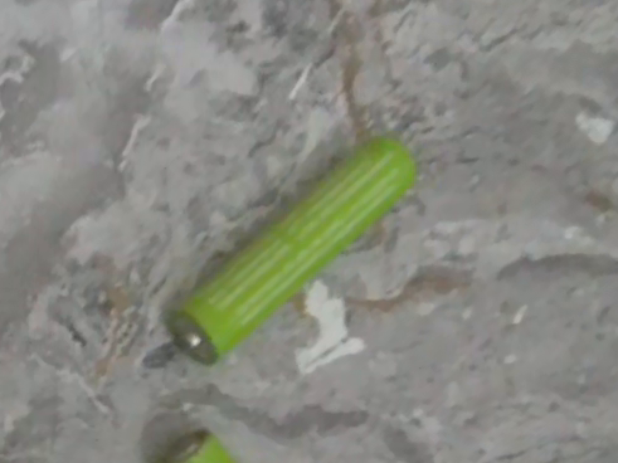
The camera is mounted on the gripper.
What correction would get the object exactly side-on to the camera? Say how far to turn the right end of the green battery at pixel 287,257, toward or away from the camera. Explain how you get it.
Ends: right 408,152; left 182,348
Axis, left to right (right, down, forward): [0.64, -0.55, 0.54]
Result: turn it 32° toward the camera

